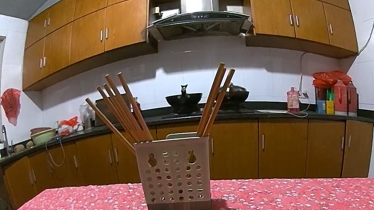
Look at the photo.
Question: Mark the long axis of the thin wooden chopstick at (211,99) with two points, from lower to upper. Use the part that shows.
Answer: (198,136) and (224,63)

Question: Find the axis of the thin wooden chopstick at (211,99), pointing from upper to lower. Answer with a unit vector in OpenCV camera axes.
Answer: (-0.23, 0.90, 0.36)

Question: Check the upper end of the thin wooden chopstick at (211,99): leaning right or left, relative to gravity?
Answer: right

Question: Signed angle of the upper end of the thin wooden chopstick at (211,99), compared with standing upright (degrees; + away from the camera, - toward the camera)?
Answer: -22

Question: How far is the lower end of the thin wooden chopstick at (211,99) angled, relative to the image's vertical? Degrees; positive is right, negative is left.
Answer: -19

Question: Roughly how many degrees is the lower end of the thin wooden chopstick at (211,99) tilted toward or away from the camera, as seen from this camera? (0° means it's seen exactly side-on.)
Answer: away by 19 degrees

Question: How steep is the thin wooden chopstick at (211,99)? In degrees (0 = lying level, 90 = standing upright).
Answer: 61 degrees

